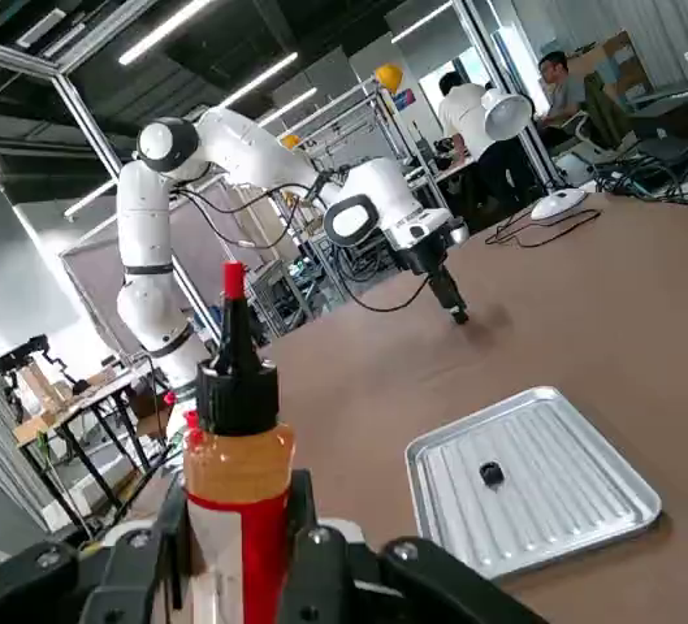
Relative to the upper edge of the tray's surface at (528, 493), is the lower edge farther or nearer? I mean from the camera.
nearer
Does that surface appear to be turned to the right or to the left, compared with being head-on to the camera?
to the left
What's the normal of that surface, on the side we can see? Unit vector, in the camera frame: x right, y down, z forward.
(-0.49, -0.85, -0.20)
